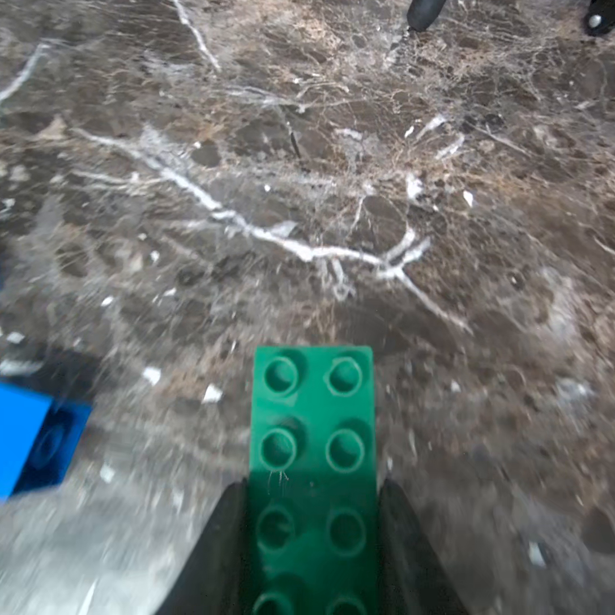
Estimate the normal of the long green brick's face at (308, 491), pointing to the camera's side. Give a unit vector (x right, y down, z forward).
[-0.01, -0.30, -0.96]
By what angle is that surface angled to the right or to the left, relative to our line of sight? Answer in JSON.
{"direction": "none", "degrees": 0}
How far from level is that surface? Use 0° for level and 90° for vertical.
4 degrees
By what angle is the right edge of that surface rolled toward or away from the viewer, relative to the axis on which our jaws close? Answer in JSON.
{"direction": "none", "degrees": 0}
